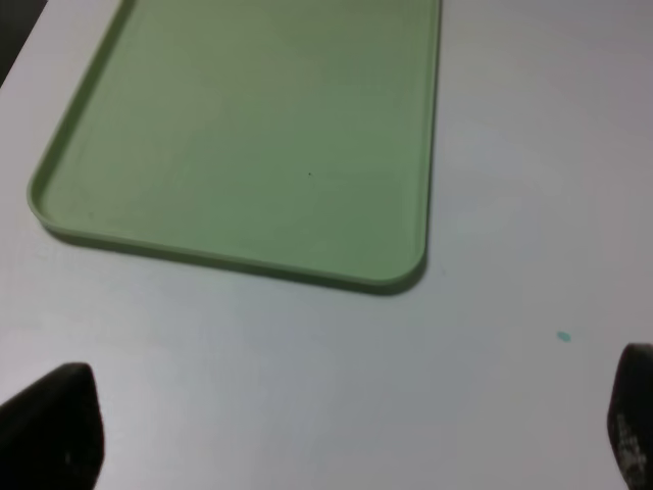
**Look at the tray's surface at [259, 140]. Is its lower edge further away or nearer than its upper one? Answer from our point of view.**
nearer

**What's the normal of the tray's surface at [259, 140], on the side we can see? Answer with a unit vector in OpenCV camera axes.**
(0.09, -0.55, -0.83)

